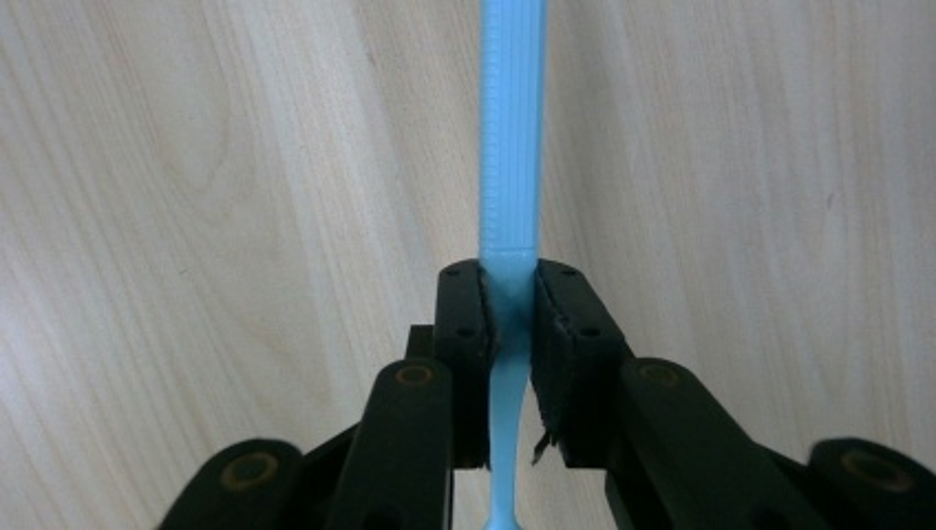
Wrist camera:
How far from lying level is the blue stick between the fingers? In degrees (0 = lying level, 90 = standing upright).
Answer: 5°.
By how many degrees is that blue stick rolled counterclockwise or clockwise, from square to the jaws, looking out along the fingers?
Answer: 0°.
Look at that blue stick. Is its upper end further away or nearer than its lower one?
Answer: Nearer.
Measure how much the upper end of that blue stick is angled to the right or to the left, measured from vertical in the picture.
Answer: Right by 1°.
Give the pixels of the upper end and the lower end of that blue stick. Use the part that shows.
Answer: (x=512, y=0) and (x=504, y=529)
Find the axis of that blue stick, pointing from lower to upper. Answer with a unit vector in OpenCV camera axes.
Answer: (-0.01, -0.96, -0.26)
